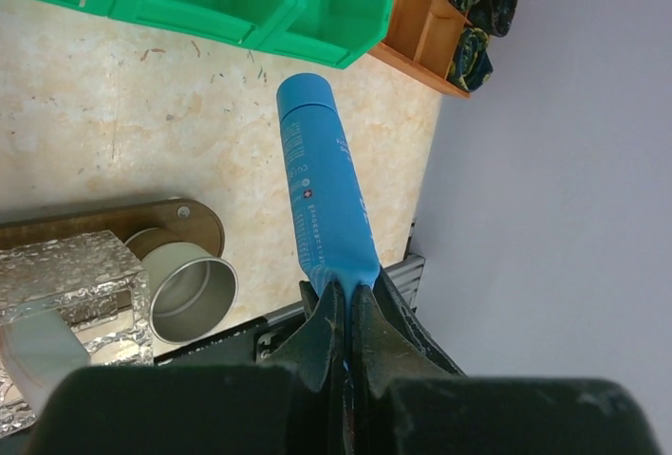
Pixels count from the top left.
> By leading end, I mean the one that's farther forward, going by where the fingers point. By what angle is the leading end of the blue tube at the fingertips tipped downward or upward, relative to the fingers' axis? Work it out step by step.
Ends: upper (295, 75); lower (358, 316)
Axis, lower to upper (right, down, forward): [-0.22, -0.84, 0.50]
Fingers: [0.02, -0.76, 0.65]
Result: Upward by 10°.
